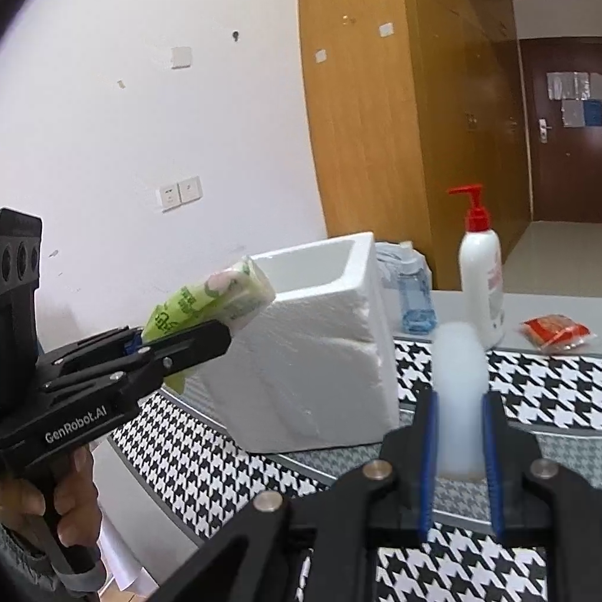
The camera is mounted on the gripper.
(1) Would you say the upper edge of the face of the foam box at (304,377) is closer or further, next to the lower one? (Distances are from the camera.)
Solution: closer
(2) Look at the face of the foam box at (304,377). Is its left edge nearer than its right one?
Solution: no
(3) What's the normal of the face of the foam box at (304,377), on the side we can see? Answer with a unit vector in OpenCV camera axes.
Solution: x=-0.20, y=0.41, z=-0.89
